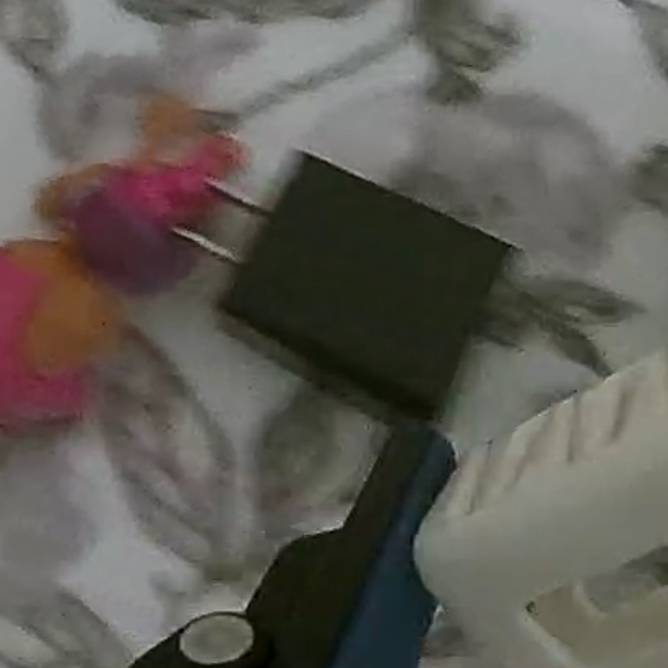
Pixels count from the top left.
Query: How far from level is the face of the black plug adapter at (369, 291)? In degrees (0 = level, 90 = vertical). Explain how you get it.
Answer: Normal (right, down, forward): x=0.12, y=-0.24, z=-0.96
Up: x=-0.10, y=-0.31, z=-0.95
Result: 13 deg
